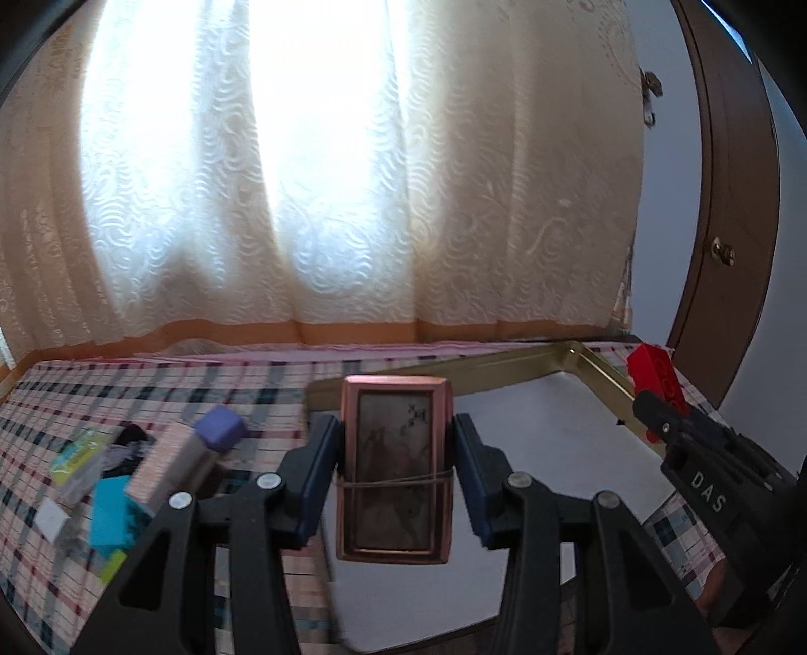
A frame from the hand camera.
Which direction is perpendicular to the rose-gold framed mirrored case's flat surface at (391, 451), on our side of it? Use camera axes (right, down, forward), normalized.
[0.01, -0.35, -0.94]

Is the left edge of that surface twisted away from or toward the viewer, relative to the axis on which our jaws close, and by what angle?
away by 2°

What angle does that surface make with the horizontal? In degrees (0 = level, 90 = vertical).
42°

